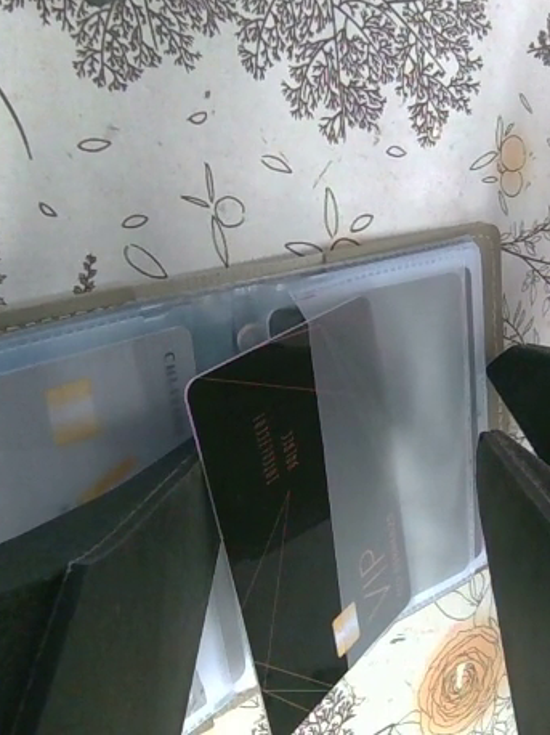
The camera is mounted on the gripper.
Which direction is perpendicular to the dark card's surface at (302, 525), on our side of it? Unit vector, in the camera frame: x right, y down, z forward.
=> x=0.70, y=0.12, z=-0.70
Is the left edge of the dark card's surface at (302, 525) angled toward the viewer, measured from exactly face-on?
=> Yes
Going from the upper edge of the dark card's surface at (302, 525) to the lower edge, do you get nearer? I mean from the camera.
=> No
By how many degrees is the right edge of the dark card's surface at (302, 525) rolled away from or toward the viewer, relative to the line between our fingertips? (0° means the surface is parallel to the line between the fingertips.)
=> 52 deg away
